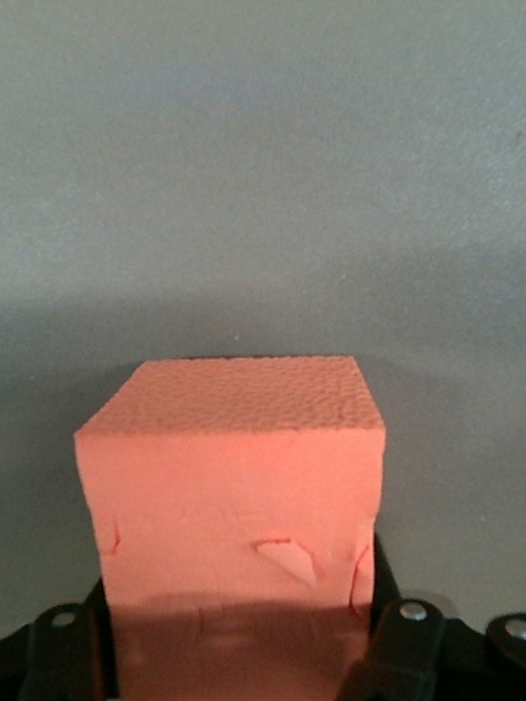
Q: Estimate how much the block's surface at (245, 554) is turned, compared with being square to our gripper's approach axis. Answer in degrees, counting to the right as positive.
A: 1
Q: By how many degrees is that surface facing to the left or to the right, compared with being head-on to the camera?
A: 3° left.
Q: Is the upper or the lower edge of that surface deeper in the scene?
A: Lower.
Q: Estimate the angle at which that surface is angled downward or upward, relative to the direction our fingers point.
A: 9° down.
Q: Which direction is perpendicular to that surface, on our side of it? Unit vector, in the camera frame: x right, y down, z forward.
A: x=-0.02, y=0.27, z=-0.96
